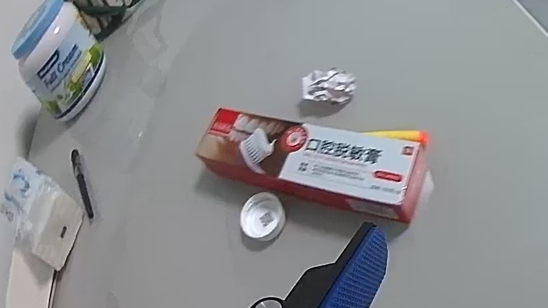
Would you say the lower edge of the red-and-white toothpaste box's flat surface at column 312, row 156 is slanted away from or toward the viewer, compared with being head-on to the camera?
Toward.
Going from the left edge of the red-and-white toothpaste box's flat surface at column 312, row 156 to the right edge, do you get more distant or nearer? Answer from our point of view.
Nearer.
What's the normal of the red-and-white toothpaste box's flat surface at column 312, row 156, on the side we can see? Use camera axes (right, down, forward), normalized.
[-0.46, -0.51, -0.73]
